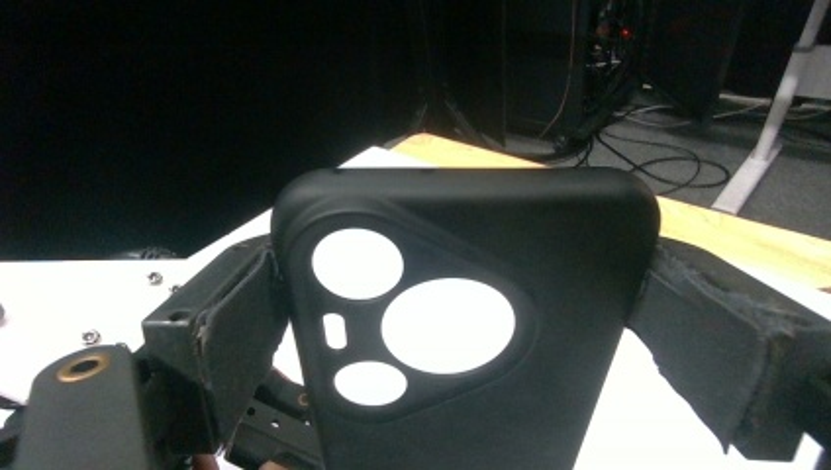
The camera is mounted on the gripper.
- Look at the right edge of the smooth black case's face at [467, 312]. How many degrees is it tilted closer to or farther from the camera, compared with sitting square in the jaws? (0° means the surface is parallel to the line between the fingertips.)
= Farther from the camera by 1°.
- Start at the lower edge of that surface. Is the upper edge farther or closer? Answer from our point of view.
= Closer.
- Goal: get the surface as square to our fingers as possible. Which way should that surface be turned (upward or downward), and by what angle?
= Turn it upward by 6°.
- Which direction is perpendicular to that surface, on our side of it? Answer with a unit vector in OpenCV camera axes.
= [0.02, 0.41, -0.91]
